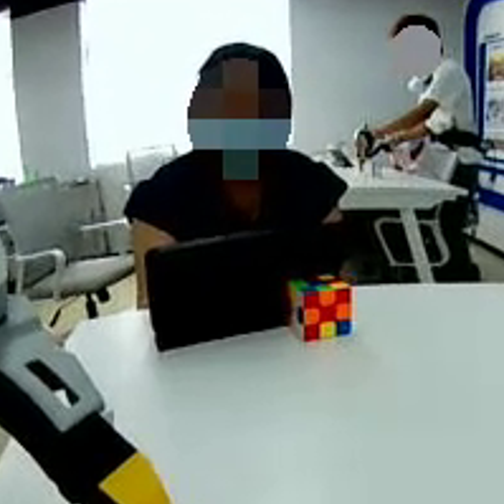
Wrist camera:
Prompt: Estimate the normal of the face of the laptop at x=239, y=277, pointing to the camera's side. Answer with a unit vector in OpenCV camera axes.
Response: (0.32, 0.39, -0.87)

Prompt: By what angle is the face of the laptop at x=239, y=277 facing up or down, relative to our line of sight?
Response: 27° down

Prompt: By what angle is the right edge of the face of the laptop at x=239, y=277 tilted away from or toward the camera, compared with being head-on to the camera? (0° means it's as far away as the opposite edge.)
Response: 19° away

